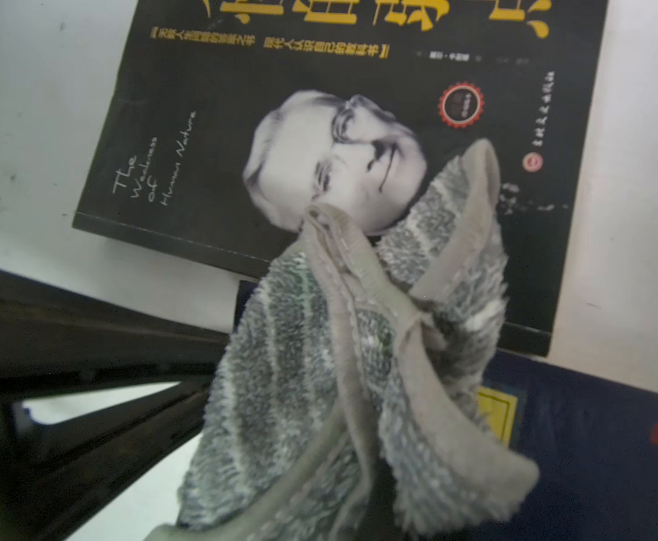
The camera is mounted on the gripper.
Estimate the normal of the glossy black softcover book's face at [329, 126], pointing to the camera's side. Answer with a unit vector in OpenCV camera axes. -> (-0.43, -0.14, -0.89)
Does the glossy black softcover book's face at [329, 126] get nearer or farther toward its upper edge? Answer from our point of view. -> farther
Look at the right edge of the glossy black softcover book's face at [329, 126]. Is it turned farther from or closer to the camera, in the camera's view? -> closer to the camera
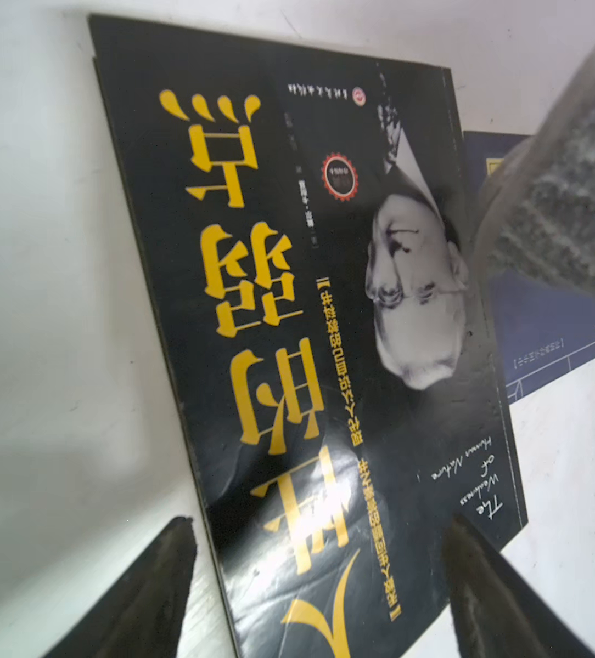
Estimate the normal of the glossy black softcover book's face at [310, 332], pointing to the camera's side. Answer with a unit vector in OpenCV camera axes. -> (0.40, -0.01, -0.92)
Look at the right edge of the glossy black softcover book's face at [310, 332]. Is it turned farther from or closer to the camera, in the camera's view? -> farther from the camera
